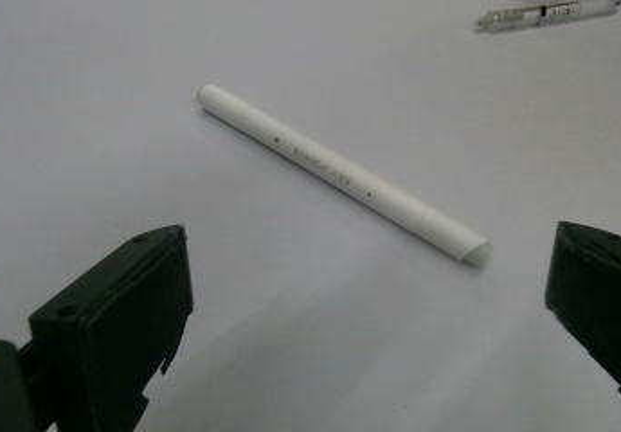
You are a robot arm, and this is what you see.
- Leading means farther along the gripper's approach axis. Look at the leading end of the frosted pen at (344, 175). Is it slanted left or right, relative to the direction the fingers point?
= left
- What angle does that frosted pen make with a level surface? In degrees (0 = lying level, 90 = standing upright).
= 0 degrees
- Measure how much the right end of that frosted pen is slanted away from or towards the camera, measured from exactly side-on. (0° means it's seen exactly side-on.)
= 18 degrees towards
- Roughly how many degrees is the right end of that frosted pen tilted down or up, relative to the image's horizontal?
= 30 degrees down
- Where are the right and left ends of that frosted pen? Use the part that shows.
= (488, 258) and (199, 91)
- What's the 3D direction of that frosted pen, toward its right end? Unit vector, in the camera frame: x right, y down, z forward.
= x=0.81, y=0.51, z=-0.28
